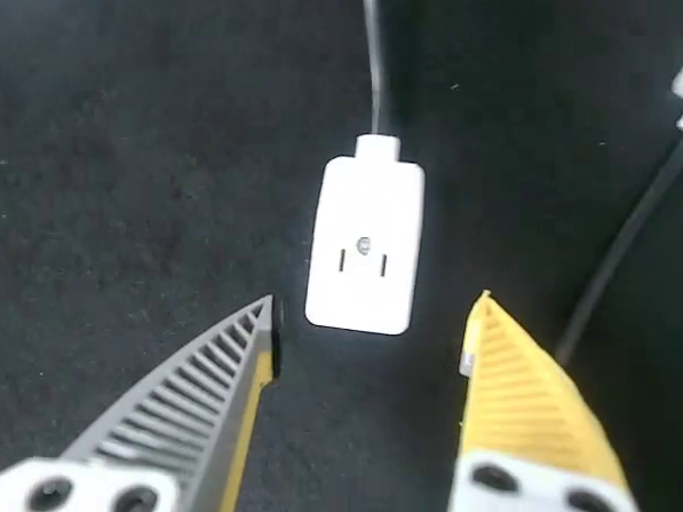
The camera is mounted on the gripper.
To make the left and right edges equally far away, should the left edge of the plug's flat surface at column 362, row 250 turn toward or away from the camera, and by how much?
Turn it 1 deg toward the camera.

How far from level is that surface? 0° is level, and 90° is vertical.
3 deg.

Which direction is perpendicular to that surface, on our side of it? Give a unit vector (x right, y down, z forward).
[-0.06, 0.02, -1.00]

